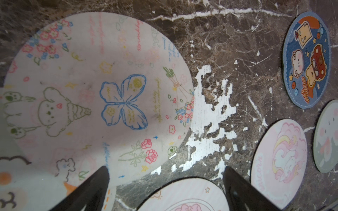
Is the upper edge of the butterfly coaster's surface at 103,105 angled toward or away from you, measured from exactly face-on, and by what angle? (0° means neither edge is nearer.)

Toward by 3 degrees.

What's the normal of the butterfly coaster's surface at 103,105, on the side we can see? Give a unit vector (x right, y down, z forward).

(0.37, 0.06, -0.93)

